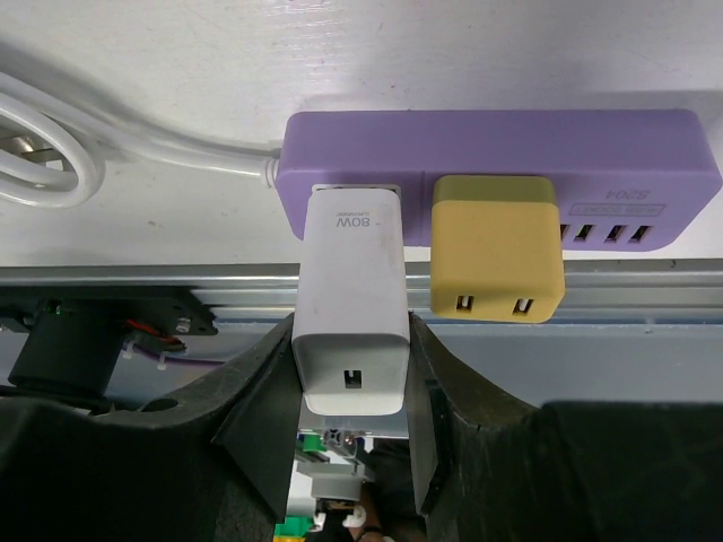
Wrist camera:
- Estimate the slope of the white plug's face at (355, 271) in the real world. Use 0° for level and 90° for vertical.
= 83 degrees
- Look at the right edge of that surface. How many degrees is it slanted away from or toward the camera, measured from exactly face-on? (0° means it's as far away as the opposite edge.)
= toward by 4 degrees
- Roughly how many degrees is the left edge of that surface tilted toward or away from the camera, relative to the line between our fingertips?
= away by 1 degree
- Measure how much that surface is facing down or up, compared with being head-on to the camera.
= up by 38 degrees
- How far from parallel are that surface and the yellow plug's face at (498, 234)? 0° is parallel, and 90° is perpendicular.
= 10 degrees
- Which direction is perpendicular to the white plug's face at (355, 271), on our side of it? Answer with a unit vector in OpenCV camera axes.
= x=-0.05, y=-0.62, z=-0.78
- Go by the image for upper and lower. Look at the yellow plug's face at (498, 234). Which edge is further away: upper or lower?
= upper
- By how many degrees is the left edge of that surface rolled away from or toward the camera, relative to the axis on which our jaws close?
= away by 5 degrees
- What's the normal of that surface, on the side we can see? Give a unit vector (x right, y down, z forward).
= x=-0.11, y=-0.47, z=-0.87
